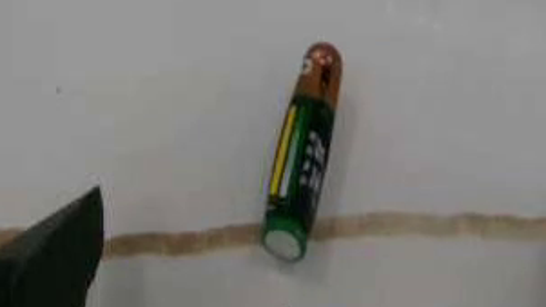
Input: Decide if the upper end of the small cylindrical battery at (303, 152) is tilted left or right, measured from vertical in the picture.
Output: Right
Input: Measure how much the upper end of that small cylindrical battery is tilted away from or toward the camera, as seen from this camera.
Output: Away from the camera by 37°
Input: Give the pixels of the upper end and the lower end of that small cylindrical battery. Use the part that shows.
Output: (325, 42) and (282, 259)
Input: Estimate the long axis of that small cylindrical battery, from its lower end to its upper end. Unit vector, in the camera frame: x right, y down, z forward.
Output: x=0.24, y=-0.78, z=0.58
